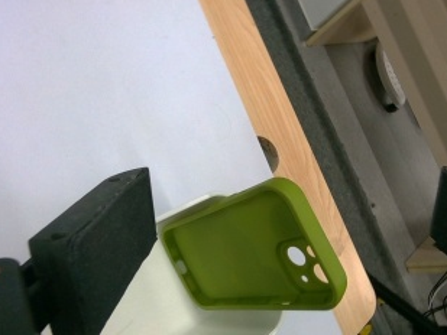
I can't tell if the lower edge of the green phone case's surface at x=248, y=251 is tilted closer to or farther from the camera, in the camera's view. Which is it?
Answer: farther
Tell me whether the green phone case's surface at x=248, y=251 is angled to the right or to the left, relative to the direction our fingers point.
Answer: left
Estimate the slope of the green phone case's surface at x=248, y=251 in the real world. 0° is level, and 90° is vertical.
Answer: 84°
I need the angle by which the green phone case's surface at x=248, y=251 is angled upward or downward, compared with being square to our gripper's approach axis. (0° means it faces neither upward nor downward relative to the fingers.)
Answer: down by 9°
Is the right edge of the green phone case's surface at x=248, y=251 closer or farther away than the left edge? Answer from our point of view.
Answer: closer
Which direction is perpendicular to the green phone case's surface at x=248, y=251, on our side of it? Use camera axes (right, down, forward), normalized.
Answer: (-0.68, 0.38, -0.63)
